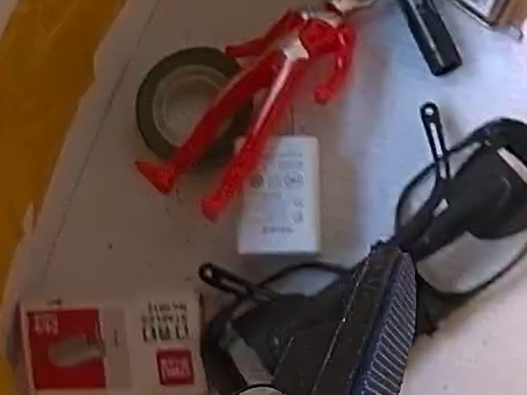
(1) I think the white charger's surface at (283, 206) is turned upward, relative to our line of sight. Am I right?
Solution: Yes
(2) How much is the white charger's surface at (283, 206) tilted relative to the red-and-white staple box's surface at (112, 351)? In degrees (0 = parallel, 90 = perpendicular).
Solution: 2 degrees
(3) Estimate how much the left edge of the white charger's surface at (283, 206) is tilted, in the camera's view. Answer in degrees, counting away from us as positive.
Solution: 6
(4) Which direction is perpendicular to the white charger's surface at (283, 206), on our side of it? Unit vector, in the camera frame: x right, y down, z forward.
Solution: [-0.13, -0.23, -0.96]
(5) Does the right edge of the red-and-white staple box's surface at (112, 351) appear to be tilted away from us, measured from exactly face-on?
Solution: No
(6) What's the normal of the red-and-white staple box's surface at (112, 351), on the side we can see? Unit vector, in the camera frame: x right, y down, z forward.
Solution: [-0.10, -0.25, -0.96]
